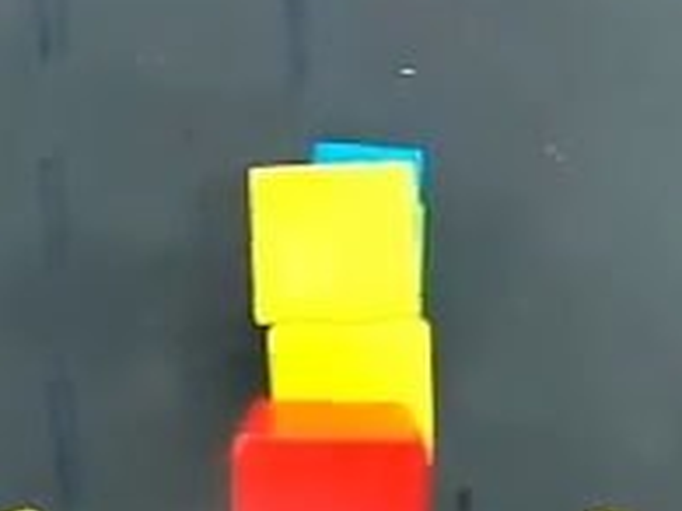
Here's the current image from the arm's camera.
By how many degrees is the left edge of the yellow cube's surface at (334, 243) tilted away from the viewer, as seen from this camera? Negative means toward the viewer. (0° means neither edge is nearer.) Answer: -1
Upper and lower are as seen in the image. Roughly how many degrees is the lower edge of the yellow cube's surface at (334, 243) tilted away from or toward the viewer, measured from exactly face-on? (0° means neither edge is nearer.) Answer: away from the viewer by 1°
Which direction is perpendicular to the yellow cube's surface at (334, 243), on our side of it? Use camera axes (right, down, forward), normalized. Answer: x=0.03, y=0.03, z=-1.00
